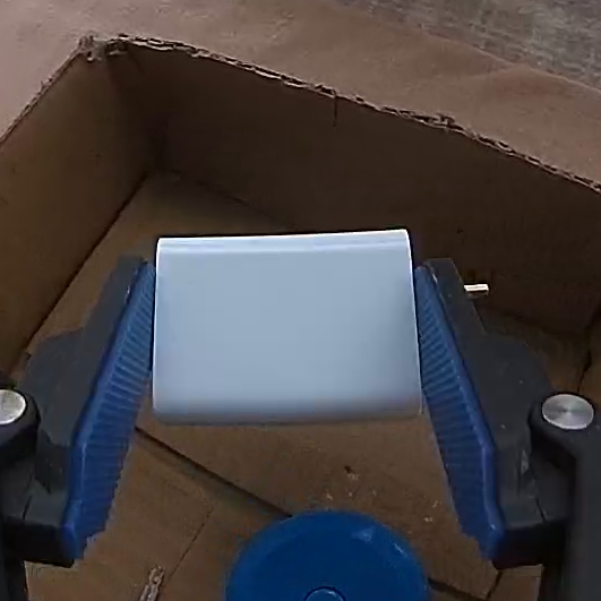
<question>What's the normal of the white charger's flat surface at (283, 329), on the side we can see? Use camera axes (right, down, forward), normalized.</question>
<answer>(0.00, -0.16, -0.99)</answer>
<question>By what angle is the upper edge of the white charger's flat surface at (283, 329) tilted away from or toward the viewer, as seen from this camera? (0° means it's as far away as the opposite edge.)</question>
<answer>7 degrees away.</answer>
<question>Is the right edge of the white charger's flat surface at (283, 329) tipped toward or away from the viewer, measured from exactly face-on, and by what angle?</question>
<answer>1 degree toward.</answer>
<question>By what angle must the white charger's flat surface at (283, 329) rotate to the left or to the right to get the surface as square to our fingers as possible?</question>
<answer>Turn it 2 degrees right.</answer>
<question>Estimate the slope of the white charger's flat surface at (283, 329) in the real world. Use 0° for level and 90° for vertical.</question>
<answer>13 degrees.</answer>
